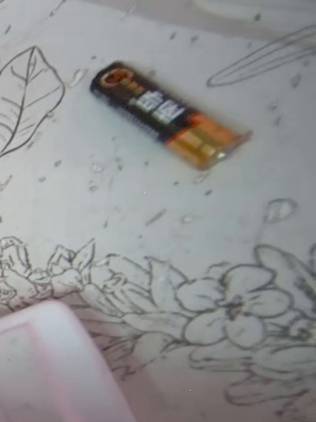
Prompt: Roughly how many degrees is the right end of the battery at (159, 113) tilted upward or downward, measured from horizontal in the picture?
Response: Downward by 36 deg

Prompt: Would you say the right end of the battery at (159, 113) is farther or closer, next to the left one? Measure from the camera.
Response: Closer

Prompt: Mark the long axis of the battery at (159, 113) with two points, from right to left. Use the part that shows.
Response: (223, 159) and (100, 70)

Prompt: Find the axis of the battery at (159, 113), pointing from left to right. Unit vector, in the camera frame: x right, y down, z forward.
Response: (0.65, 0.73, -0.22)

